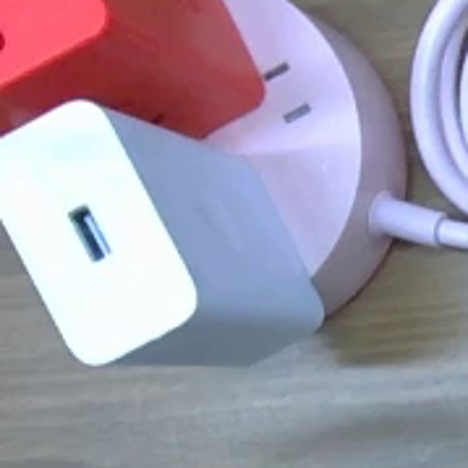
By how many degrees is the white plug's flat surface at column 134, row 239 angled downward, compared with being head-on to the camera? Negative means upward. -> -7
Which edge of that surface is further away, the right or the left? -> left
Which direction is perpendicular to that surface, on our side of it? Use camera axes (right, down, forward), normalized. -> x=-0.51, y=-0.11, z=-0.85
